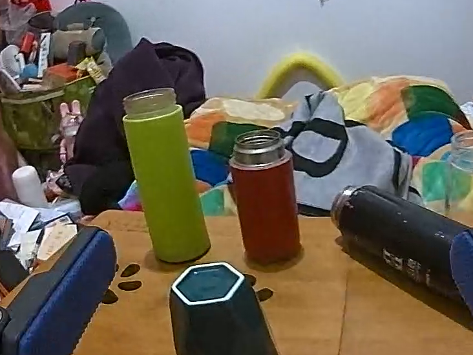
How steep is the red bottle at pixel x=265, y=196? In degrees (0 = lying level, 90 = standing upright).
86 degrees

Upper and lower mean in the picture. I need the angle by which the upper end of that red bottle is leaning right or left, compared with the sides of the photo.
left by 8 degrees

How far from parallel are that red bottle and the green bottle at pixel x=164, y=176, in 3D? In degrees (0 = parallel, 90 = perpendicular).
2 degrees

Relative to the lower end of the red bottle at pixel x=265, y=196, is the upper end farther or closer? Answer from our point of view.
closer

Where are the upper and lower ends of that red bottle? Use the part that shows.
x=255, y=130 and x=274, y=262

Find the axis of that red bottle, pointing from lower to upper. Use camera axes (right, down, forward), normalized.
(-0.15, -0.93, -0.34)

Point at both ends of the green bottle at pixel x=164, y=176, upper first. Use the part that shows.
x=145, y=91 and x=188, y=261

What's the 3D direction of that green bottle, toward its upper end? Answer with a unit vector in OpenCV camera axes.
(-0.18, -0.91, -0.37)

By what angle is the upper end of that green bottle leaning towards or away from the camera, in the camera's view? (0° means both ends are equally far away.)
towards by 21 degrees

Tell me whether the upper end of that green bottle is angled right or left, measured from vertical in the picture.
left

